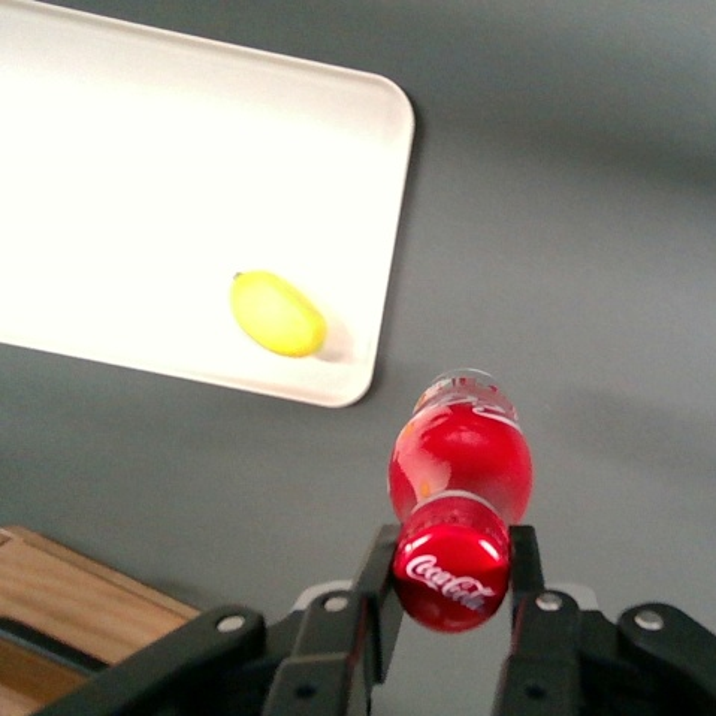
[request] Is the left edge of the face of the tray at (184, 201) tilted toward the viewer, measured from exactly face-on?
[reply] no
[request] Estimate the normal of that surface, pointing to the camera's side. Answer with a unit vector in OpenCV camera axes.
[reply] x=-0.22, y=0.20, z=-0.96
